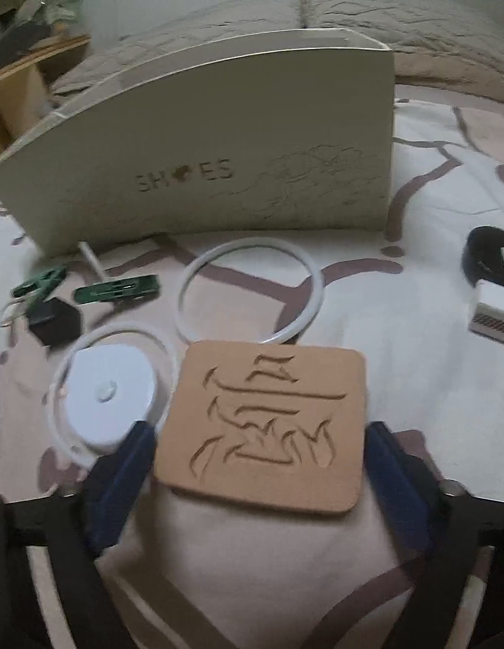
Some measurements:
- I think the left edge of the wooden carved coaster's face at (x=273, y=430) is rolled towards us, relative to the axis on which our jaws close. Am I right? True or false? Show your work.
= Normal (right, down, forward): [-0.16, -0.59, -0.79]
Line between the fingertips: [1.00, 0.00, -0.02]
Result: False.
